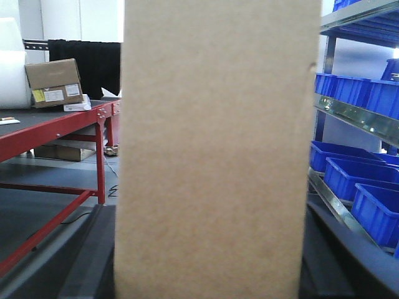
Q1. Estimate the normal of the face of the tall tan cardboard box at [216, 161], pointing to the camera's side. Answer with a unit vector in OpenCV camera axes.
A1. x=0.01, y=0.13, z=-0.99

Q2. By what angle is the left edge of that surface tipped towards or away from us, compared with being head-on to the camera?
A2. Towards by 4°

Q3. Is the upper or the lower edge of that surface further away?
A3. Lower

